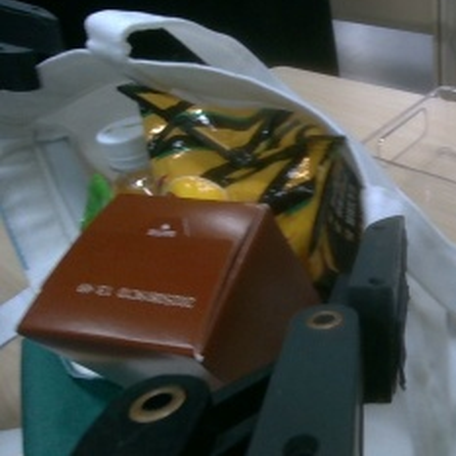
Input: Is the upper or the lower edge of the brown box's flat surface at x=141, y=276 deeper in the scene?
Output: upper
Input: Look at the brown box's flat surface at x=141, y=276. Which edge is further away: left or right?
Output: left
